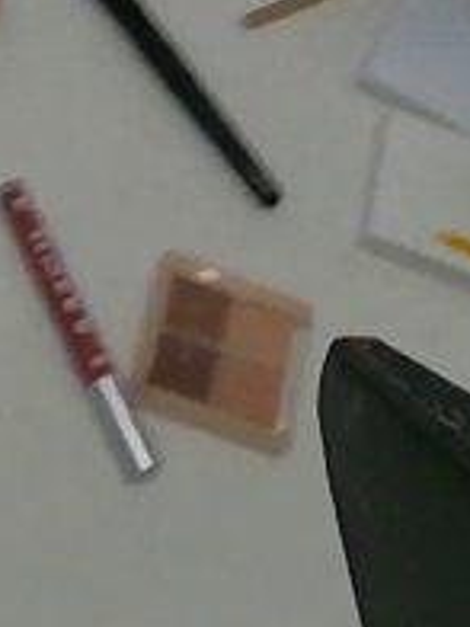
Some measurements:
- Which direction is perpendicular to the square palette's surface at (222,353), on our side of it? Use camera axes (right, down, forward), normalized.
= (0.37, -0.42, -0.82)
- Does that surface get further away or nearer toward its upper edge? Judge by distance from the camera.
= further away
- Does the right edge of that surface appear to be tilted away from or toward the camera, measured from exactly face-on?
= away
